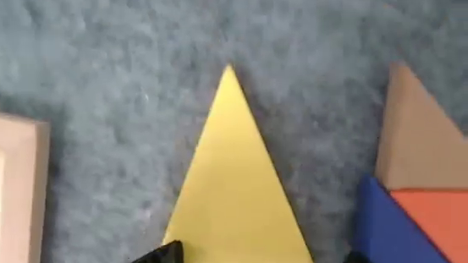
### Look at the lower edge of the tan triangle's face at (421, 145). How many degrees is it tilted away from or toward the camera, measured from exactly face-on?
7° away.

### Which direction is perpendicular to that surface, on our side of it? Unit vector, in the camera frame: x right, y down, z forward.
(0.02, 0.06, -1.00)

